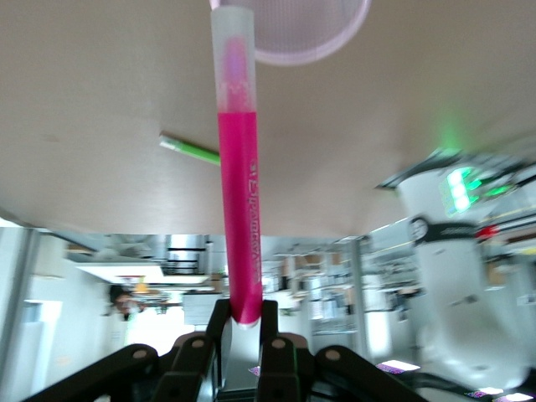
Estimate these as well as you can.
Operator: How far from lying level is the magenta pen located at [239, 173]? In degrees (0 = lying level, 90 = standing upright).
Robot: 53°.
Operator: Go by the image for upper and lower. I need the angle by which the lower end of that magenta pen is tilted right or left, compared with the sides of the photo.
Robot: 3° right.
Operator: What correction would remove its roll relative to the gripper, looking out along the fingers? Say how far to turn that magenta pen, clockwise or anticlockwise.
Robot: Turn it 1° clockwise.
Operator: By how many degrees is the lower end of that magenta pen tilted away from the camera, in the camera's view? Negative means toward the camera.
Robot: 17
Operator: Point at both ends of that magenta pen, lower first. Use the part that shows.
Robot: [247, 327] and [230, 6]
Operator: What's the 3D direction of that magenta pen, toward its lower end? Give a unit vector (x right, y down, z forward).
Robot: [0.02, 0.95, 0.32]
